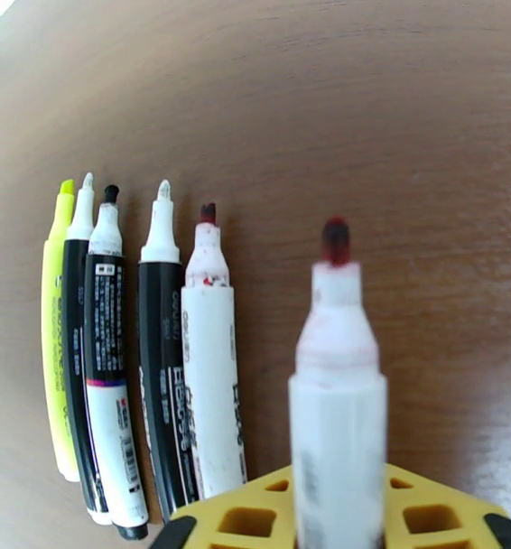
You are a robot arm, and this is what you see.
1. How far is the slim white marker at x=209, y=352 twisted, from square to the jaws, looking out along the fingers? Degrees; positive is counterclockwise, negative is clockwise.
4
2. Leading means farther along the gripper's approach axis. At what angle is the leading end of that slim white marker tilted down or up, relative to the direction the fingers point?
56 degrees up.
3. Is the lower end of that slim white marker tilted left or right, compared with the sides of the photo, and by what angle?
4 degrees right.
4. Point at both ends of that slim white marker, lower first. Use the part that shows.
x=226, y=497 and x=208, y=203
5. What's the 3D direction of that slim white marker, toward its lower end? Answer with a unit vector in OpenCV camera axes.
(0.03, 0.99, -0.15)
